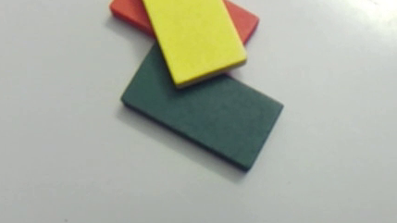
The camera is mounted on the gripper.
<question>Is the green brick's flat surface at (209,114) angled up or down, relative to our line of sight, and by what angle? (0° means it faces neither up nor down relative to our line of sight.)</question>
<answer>Up by 12°</answer>
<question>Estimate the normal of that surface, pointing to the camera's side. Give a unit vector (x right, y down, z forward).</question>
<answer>(-0.01, -0.22, -0.97)</answer>
